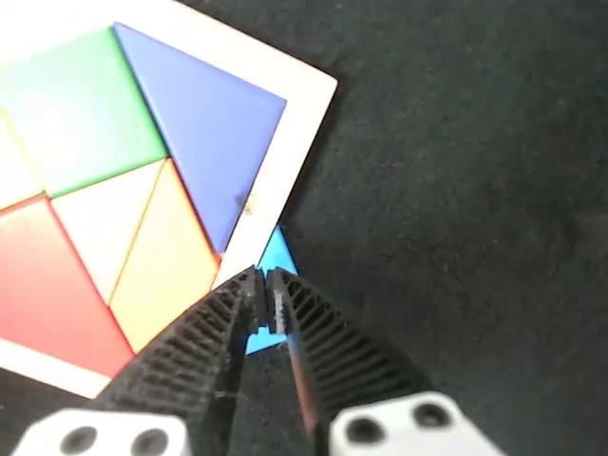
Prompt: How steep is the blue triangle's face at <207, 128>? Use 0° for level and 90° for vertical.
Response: 1°

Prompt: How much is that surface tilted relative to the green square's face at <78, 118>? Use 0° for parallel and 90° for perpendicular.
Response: 2°

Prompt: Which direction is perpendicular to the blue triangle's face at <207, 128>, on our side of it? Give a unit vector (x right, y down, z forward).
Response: x=0.05, y=0.25, z=-0.97

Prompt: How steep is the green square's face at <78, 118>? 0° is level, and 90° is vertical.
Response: 1°

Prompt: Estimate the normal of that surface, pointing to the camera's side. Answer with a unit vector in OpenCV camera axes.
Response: x=0.04, y=0.23, z=-0.97

